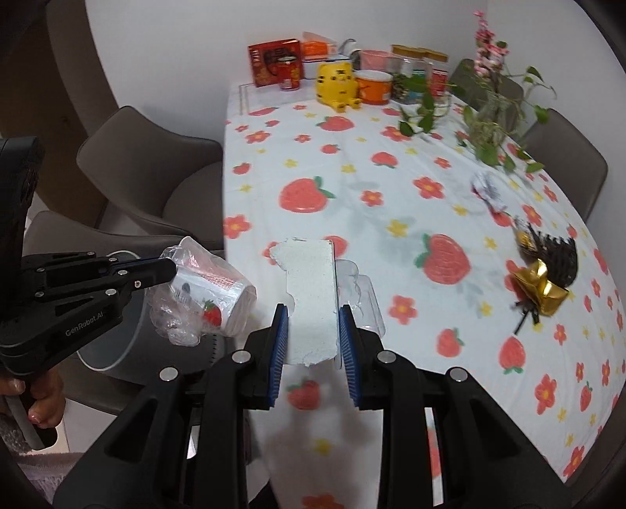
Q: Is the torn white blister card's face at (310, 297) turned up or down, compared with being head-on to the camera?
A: up
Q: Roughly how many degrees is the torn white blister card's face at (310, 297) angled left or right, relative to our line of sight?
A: 4° left
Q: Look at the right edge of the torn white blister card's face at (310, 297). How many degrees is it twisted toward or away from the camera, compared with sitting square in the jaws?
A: 3° toward
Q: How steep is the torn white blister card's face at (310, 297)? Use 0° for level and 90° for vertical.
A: 9°
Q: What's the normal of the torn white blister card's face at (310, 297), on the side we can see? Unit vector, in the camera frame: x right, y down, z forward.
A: (-0.05, -0.39, -0.92)
